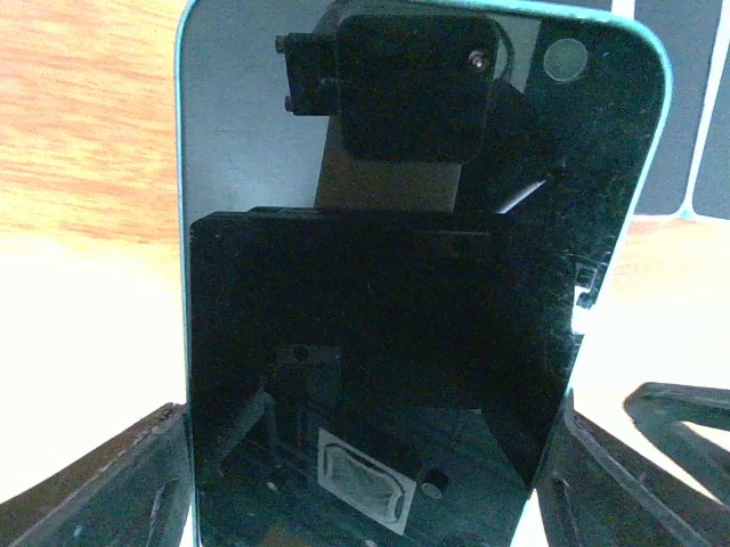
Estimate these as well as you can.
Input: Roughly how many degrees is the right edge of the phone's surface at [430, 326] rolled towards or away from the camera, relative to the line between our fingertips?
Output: 3° towards
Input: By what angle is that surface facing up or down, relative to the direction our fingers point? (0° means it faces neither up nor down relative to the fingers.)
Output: 7° up
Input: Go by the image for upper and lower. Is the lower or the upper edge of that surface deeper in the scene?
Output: lower
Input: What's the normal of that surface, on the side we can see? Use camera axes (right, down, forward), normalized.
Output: x=-0.06, y=0.33, z=-0.94
